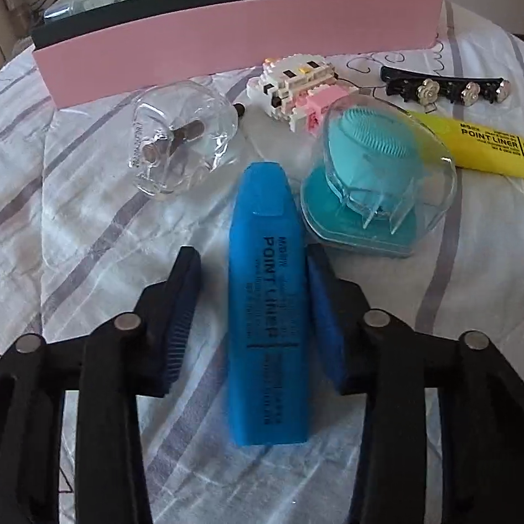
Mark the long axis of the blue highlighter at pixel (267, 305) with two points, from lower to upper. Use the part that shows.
(267, 445) and (265, 162)

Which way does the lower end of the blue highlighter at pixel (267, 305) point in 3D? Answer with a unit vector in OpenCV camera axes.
x=0.01, y=0.95, z=-0.32

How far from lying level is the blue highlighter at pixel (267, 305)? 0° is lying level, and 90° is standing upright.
8°

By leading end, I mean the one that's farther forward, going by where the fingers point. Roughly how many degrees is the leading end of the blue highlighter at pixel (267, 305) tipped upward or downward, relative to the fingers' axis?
40° up

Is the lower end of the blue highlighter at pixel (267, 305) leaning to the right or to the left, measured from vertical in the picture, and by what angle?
0°

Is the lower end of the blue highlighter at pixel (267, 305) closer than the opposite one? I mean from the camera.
Yep

